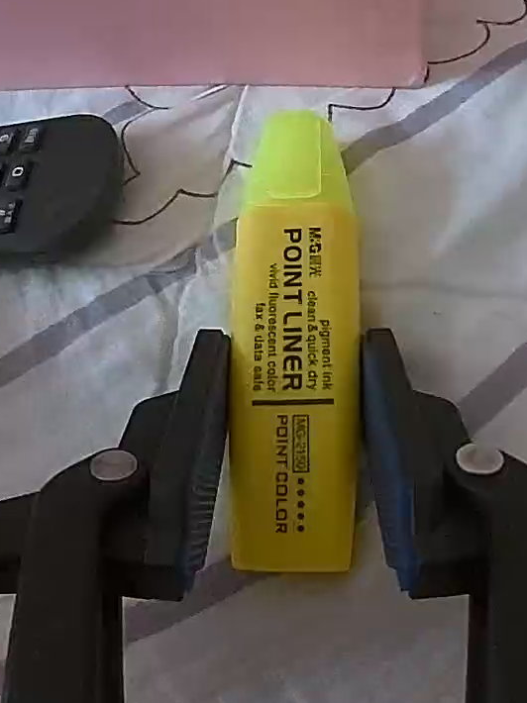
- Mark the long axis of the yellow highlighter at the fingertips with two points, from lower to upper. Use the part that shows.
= <287, 572> and <300, 111>
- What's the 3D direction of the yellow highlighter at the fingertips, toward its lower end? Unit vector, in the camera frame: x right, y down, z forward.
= (-0.04, 0.96, -0.27)
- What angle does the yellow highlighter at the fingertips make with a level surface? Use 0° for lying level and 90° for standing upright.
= 8°
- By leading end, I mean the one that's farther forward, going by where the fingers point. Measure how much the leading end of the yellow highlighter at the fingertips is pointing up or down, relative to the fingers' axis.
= up by 45°
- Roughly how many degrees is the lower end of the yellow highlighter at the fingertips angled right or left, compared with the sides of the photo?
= left by 2°
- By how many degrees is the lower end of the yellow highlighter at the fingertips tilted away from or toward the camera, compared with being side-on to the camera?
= toward by 19°
